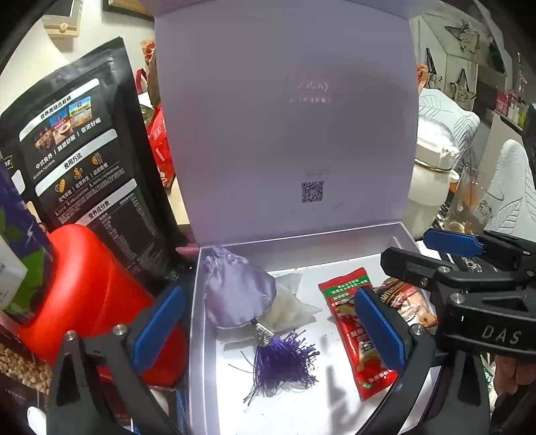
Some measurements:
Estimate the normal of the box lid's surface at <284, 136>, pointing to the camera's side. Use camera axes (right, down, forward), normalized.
[0.07, 0.51, -0.86]

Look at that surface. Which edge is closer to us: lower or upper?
Upper.

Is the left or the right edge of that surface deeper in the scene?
Right.

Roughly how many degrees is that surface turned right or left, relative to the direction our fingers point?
Right by 4 degrees.

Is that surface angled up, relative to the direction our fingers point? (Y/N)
N

